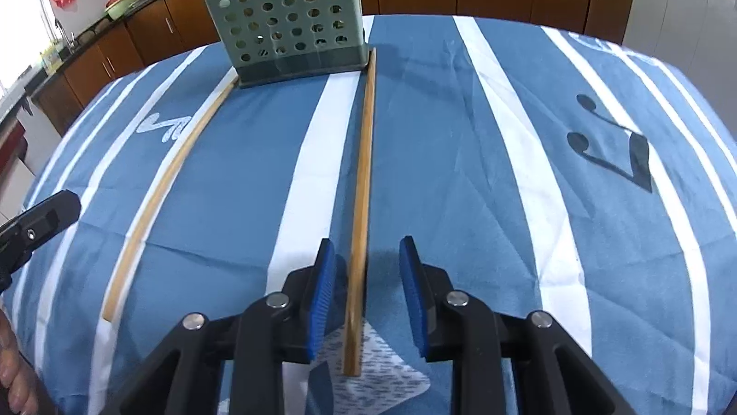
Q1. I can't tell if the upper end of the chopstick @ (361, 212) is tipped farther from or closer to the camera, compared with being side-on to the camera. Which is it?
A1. farther

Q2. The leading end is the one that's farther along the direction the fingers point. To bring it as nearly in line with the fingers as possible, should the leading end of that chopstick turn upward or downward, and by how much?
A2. turn it 36 degrees down

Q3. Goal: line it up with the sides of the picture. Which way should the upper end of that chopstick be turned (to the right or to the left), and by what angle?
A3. turn it 4 degrees left

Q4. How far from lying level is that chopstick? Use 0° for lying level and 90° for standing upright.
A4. 0 degrees

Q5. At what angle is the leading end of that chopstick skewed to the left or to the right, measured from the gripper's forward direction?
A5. 3 degrees right

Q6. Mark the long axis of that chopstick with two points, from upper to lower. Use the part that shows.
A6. (372, 48) and (350, 375)

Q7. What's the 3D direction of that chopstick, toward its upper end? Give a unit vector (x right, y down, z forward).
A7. [0.04, -0.84, 0.54]

